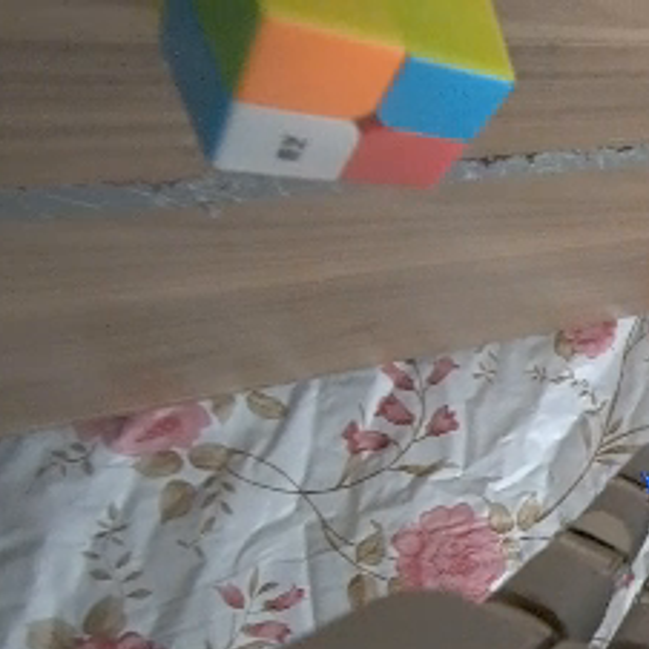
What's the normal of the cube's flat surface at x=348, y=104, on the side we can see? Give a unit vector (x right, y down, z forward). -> (0.23, 0.91, -0.34)
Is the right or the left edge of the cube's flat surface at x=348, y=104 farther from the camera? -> Right
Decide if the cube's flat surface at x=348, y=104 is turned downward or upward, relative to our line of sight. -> Down
